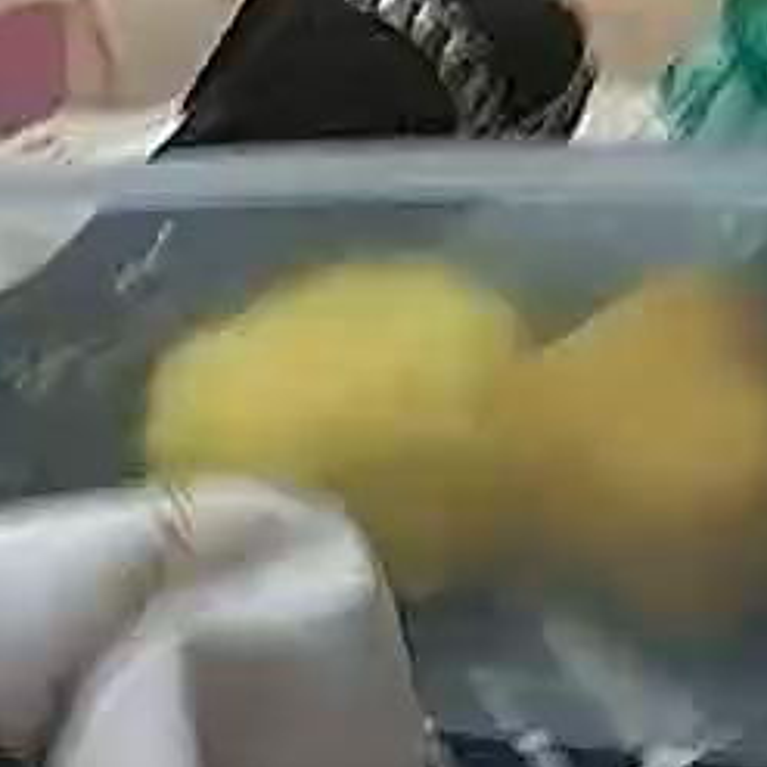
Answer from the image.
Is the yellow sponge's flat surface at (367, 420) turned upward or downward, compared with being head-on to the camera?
Down
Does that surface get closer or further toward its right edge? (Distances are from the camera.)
Closer
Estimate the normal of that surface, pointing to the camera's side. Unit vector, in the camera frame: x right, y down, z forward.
x=-0.38, y=0.62, z=-0.68
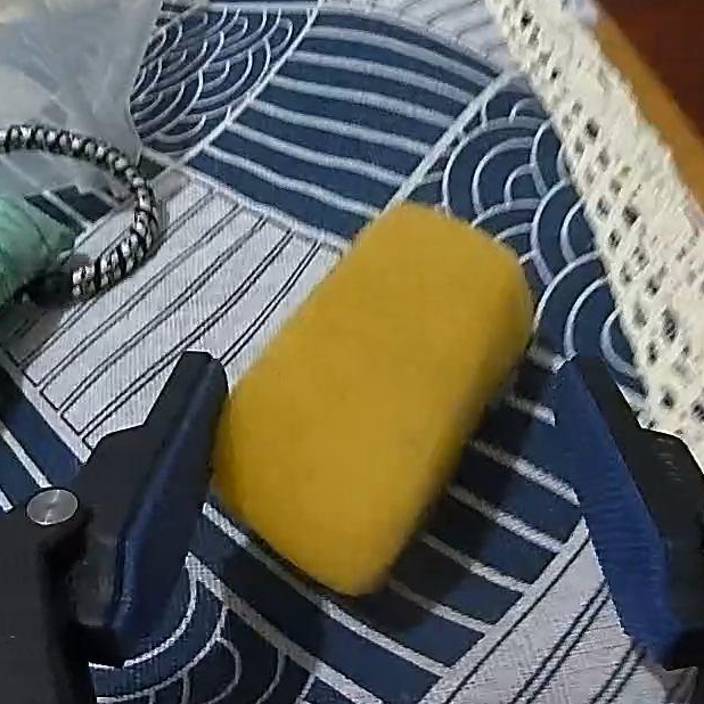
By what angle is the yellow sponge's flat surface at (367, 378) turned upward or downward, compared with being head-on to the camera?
23 degrees up
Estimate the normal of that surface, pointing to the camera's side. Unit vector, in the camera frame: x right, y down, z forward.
x=-0.05, y=-0.42, z=-0.91
